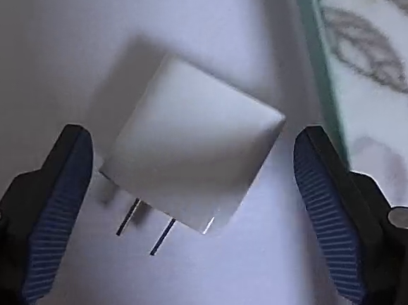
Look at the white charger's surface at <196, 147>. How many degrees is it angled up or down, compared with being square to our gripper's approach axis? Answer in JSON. {"direction": "up", "degrees": 37}
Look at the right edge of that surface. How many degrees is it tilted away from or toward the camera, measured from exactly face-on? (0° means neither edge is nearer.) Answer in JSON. {"direction": "toward", "degrees": 1}
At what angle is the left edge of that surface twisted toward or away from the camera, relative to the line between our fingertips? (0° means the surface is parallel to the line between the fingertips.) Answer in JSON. {"direction": "away", "degrees": 2}
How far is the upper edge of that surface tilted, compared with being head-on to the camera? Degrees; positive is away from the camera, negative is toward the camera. 5
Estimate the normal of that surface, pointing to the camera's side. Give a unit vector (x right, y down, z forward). [0.01, -0.07, -1.00]
